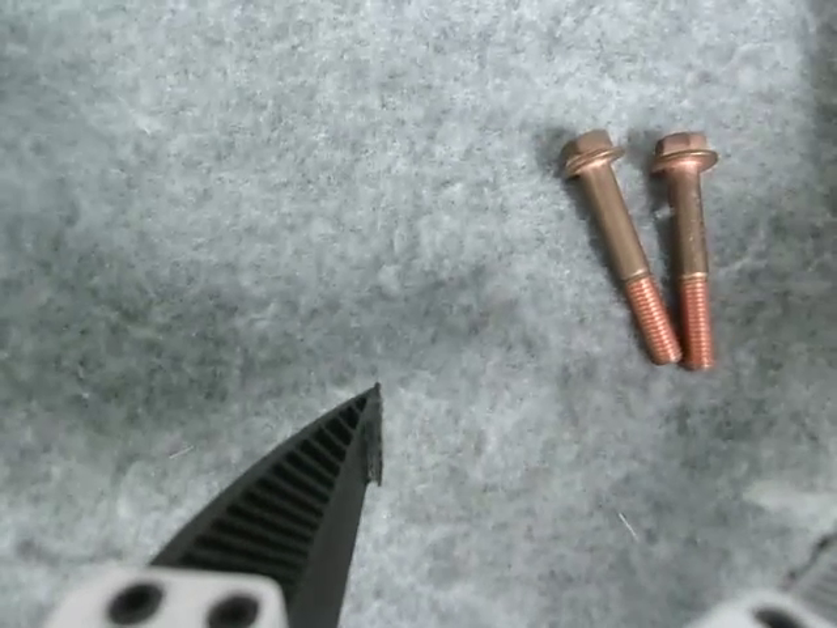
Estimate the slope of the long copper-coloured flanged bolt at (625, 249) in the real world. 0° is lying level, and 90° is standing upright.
5°
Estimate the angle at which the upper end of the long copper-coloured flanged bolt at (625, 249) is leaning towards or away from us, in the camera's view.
away from us by 3°
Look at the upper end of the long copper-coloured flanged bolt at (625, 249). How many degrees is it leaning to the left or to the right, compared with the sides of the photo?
to the left by 21°
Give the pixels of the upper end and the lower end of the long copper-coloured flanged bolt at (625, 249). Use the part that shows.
(581, 135) and (669, 363)
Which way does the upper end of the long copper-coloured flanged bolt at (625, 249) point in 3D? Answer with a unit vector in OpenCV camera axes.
x=-0.33, y=-0.94, z=0.08
